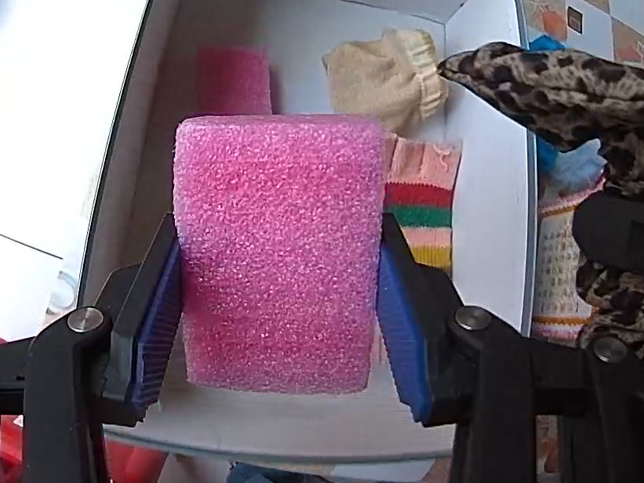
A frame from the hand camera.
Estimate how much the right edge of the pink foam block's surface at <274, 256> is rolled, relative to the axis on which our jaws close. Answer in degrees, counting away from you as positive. -1
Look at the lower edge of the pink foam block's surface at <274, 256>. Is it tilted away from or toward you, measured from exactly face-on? away
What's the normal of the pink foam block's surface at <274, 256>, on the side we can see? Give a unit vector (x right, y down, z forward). (0.08, 0.28, -0.96)
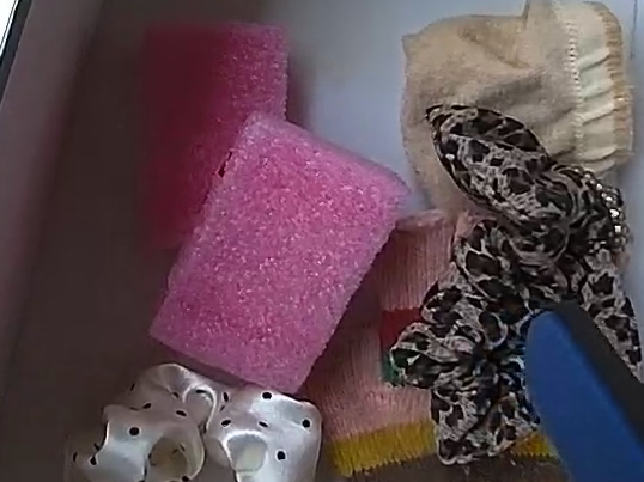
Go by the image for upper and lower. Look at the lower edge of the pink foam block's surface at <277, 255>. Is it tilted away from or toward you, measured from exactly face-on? away
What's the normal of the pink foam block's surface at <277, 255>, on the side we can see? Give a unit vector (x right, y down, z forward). (0.15, 0.27, -0.95)
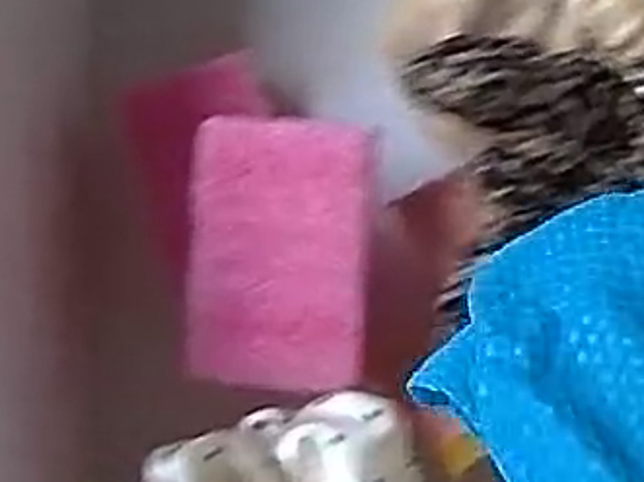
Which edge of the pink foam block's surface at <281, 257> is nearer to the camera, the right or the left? right
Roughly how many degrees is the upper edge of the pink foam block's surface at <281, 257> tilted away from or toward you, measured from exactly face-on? away by 3°
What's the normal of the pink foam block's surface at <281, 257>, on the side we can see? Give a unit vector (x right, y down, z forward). (-0.16, -0.06, -0.99)
